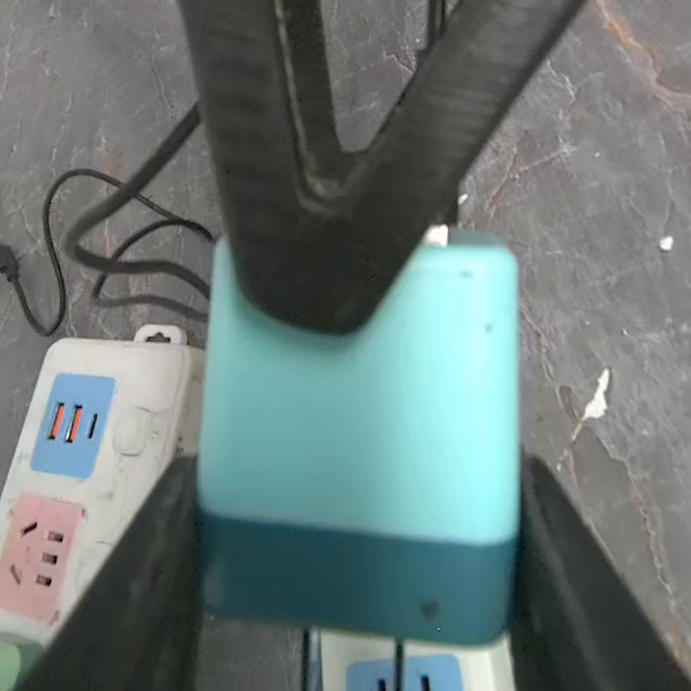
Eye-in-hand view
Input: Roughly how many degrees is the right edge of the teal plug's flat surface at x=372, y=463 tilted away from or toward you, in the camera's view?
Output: 5° toward me
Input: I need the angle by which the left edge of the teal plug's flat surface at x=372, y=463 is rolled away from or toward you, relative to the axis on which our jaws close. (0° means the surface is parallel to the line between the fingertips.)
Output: 6° away from me
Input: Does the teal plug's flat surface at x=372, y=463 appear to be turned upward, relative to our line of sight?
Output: no
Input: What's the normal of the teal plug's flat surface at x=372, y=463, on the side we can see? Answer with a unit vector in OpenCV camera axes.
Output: (-0.12, 0.21, -0.97)
